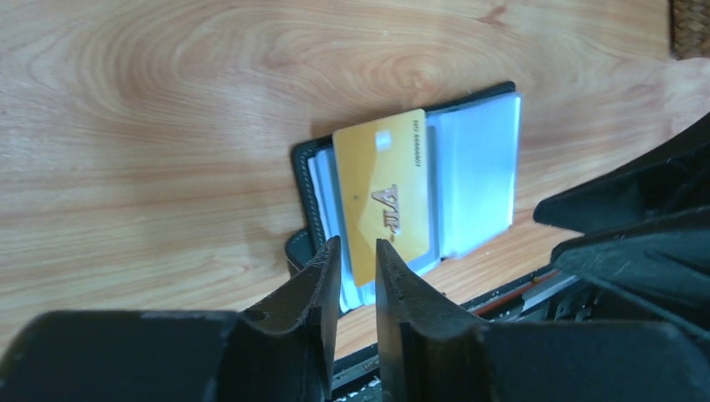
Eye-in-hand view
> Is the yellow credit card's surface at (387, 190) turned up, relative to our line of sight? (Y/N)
N
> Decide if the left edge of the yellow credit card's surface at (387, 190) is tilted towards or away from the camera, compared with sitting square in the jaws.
towards
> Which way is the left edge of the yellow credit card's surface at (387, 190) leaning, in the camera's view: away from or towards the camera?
towards
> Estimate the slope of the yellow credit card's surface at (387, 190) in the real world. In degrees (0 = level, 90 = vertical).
1°
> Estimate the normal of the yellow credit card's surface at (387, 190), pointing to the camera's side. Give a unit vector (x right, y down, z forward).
x=0.52, y=0.30, z=-0.80
